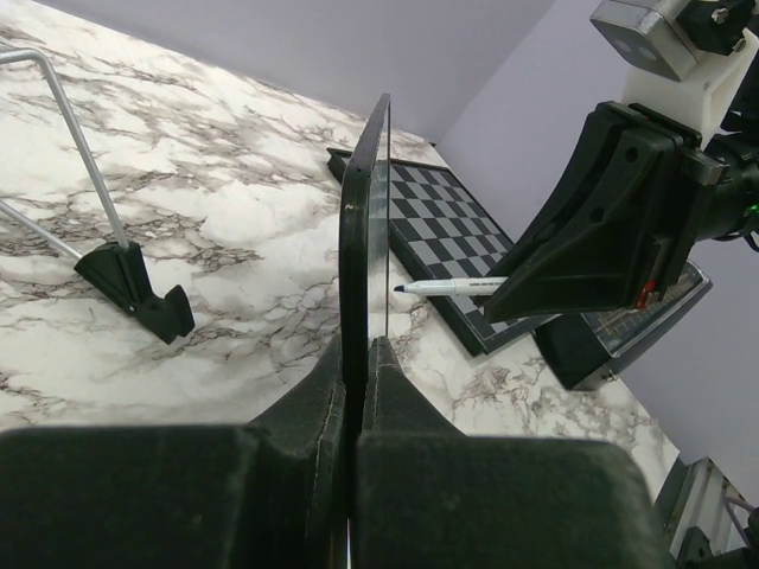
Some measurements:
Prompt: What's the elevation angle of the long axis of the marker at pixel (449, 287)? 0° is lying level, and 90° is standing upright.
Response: 25°

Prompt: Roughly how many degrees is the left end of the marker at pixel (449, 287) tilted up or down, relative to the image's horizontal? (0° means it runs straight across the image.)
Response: down by 1°

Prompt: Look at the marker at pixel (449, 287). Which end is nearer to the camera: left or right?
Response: the left end

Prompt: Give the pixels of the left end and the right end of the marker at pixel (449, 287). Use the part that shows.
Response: (394, 288) and (506, 286)

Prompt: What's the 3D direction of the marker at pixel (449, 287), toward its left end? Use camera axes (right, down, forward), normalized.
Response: [-0.96, 0.02, -0.27]

